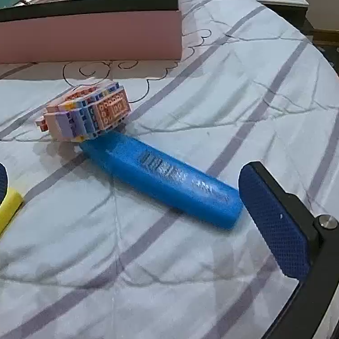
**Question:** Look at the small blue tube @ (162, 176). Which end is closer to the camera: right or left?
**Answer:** The right end.

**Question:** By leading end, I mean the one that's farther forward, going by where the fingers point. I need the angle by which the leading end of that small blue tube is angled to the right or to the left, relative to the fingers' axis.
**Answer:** To the left by 54 degrees.

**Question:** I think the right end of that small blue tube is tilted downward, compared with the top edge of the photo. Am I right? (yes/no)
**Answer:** Yes.

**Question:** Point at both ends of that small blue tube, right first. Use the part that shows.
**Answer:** (240, 214) and (85, 134)

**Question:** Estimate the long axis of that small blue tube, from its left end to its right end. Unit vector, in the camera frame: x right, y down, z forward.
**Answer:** (0.86, 0.44, -0.24)

